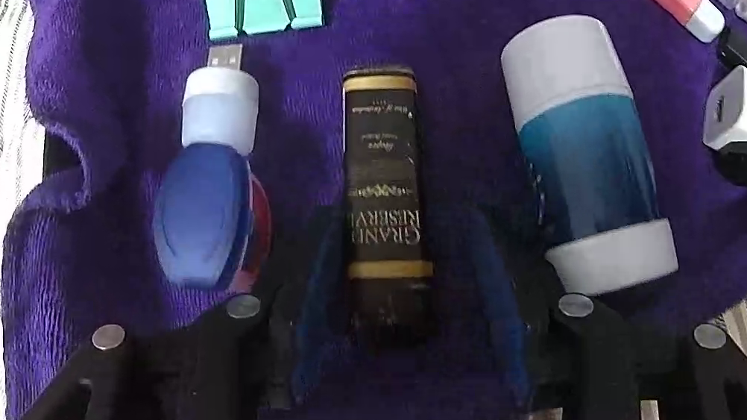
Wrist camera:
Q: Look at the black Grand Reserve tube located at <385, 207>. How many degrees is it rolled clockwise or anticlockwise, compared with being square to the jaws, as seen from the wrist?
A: 7 degrees anticlockwise.
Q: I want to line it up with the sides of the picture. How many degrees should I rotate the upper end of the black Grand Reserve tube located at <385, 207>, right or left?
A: Turn it 4 degrees right.
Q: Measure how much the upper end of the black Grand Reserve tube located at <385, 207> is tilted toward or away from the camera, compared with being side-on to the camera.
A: 14 degrees away.
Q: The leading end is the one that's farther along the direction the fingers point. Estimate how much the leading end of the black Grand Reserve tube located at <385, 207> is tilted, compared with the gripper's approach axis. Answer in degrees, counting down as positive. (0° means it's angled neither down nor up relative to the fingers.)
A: -49
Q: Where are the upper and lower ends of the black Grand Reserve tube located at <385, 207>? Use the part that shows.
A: <375, 67> and <396, 347>
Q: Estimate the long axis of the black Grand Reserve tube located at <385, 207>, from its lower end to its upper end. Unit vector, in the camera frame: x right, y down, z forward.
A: (-0.06, -0.97, 0.22)
